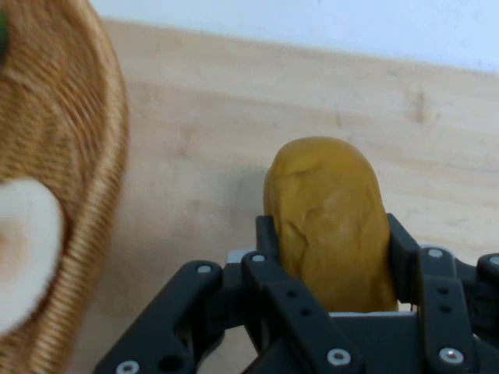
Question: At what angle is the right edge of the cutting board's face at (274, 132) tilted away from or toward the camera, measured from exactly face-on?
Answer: away by 3 degrees

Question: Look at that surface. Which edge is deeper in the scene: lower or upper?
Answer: upper

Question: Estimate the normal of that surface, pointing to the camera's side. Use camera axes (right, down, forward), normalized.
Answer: (-0.01, -0.33, -0.94)

